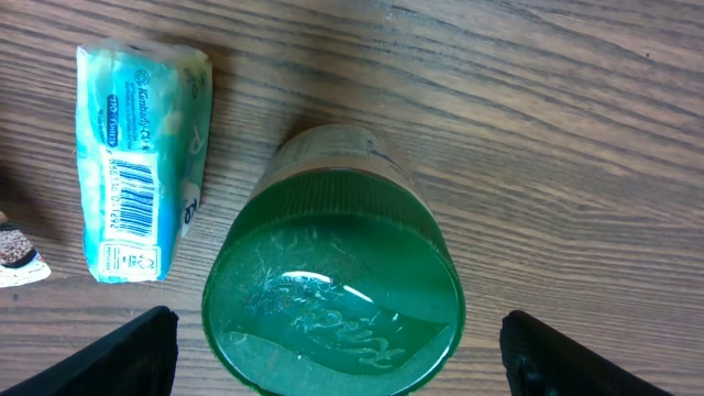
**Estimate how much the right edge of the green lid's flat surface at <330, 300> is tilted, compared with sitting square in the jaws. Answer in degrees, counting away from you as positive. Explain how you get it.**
Normal (right, down, forward): x=0.04, y=0.40, z=-0.92
Line between the fingertips: x=1.00, y=0.01, z=0.00
Result: 2

